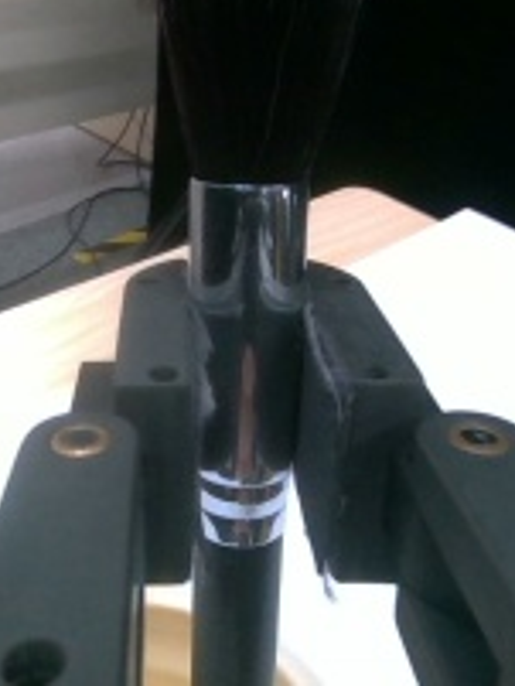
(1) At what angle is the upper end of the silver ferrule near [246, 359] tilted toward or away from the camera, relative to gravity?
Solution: Away by 19°
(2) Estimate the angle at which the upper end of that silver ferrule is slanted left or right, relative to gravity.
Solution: Left by 8°
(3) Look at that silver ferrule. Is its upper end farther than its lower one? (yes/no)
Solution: No
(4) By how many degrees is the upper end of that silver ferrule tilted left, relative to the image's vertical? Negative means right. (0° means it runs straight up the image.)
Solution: 1
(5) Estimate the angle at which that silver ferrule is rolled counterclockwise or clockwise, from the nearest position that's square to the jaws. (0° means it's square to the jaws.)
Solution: Counterclockwise by 2°
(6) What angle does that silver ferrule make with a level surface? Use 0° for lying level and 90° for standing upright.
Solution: 69°
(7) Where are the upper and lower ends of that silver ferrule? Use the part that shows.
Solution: [244, 181] and [248, 545]
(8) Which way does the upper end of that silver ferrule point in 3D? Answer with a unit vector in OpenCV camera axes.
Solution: [0.00, -0.96, -0.26]
